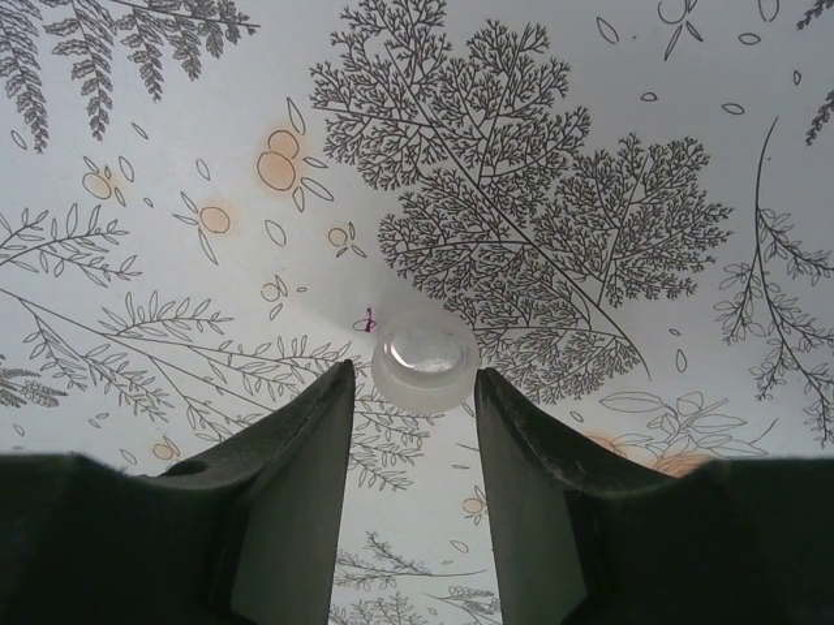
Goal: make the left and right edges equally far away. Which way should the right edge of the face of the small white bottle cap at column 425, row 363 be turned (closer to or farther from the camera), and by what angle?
turn it farther from the camera by 2 deg

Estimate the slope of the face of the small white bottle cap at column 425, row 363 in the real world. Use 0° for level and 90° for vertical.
4 deg

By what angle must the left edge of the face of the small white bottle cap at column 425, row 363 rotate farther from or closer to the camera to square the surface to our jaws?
turn it closer to the camera by 2 deg

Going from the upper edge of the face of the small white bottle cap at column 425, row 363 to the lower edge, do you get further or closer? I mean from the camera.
further

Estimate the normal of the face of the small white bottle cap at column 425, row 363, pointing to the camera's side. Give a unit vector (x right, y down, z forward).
x=-0.04, y=0.40, z=-0.92

